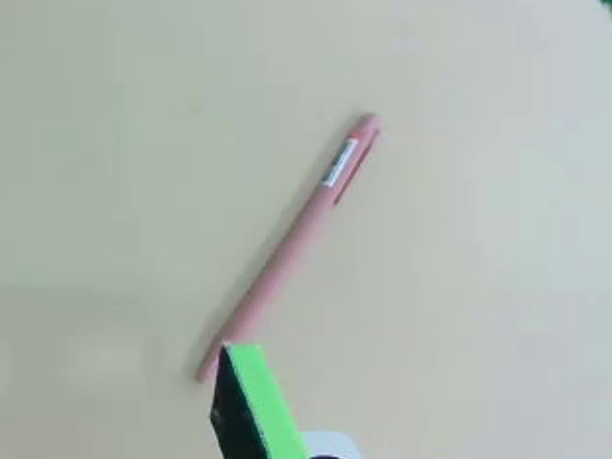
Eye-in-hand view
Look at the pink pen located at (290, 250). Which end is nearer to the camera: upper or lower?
the lower end
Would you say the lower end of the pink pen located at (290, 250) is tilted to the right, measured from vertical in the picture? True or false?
false
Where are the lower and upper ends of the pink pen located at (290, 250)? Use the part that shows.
(197, 379) and (374, 116)
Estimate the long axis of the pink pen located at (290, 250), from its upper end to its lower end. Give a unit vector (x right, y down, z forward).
(-0.52, 0.77, -0.36)
